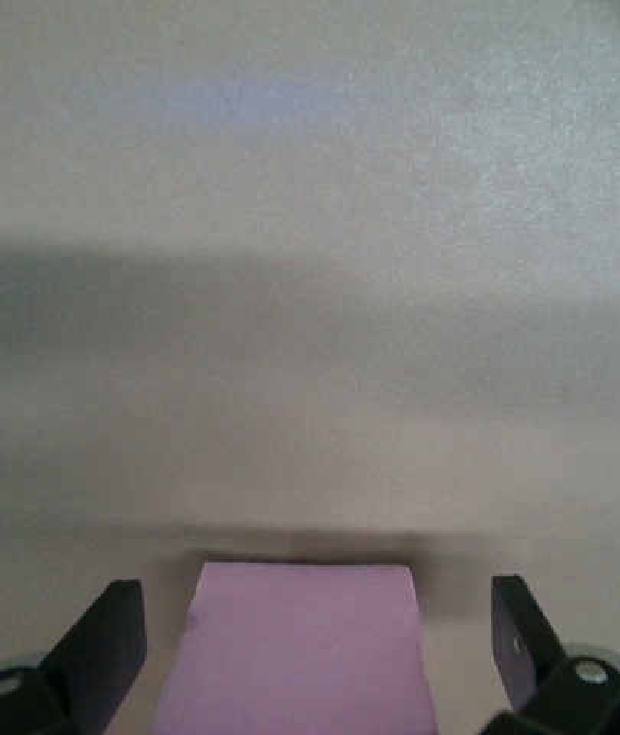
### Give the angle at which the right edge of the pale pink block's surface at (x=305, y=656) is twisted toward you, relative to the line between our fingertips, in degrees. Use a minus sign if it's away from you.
-3

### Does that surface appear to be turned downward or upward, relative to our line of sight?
Up

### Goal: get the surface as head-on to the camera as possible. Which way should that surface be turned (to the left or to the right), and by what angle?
0 deg

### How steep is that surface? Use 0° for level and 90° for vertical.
87 deg

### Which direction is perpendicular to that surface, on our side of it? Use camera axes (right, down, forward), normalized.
(0.02, -0.96, -0.29)

